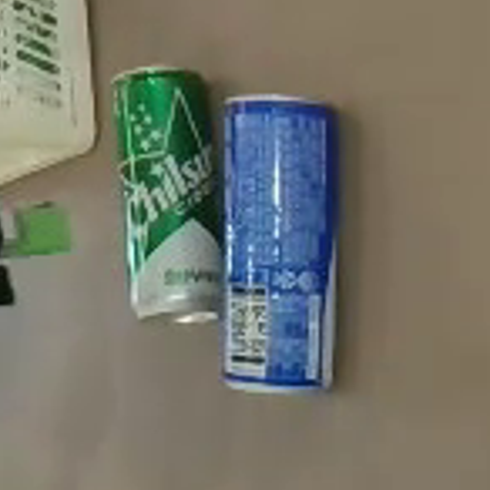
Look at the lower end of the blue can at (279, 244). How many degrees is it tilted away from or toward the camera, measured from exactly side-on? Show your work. Ends: lower (278, 389); upper (276, 98)
Axis, upper to lower (right, down, forward): (-0.01, 1.00, -0.03)
Result: toward by 2°
